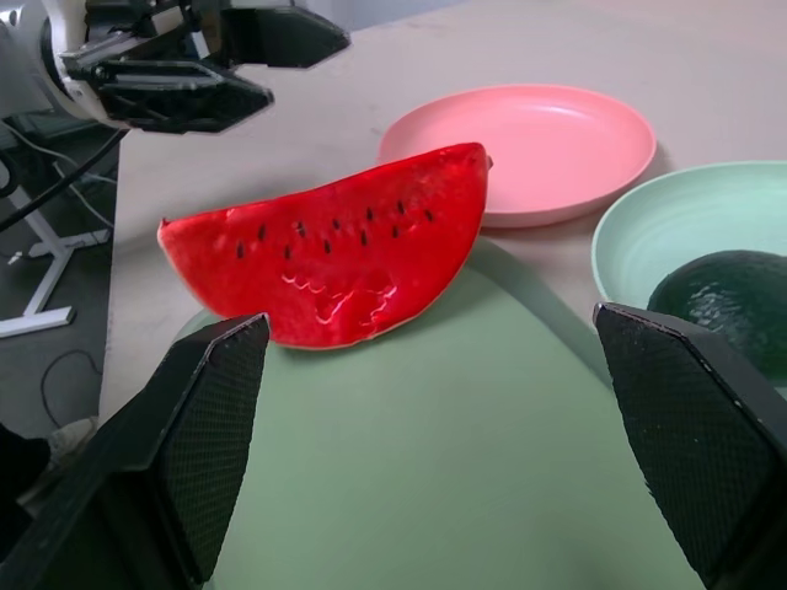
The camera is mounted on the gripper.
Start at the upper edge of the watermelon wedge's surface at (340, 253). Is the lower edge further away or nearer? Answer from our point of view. further away
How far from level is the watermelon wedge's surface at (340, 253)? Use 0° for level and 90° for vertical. 65 degrees
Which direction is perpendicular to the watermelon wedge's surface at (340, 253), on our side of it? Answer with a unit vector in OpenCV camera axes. [0.22, 0.25, -0.94]
